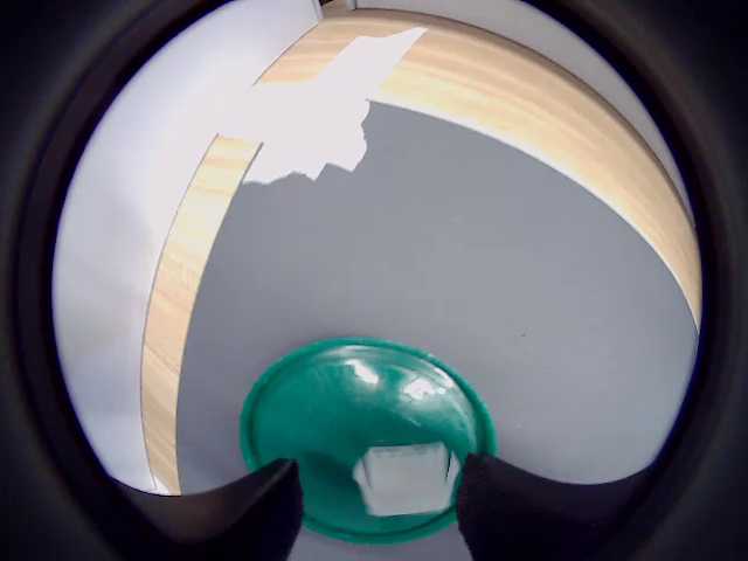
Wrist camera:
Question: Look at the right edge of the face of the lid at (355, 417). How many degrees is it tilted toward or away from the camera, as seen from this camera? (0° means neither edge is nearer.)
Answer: 11 degrees toward the camera

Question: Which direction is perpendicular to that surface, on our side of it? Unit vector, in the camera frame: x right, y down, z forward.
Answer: [-0.13, -0.11, -0.99]

